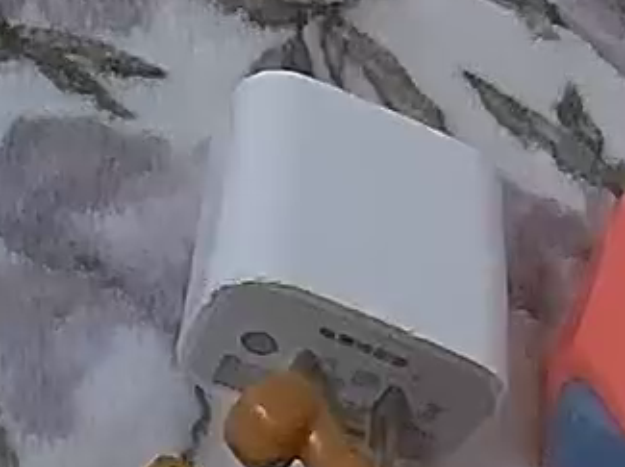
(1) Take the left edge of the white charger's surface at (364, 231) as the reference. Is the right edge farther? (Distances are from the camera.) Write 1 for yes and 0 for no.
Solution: 1
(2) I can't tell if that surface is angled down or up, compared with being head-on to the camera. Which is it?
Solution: Up.
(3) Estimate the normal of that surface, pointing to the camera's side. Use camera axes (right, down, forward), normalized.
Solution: (0.33, -0.64, -0.70)
